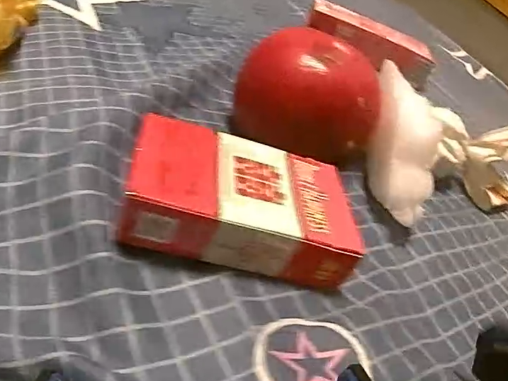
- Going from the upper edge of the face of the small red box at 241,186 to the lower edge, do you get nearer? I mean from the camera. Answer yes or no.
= Yes
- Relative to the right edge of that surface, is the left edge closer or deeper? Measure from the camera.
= Closer
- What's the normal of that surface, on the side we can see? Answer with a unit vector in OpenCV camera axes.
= [0.34, -0.73, -0.60]
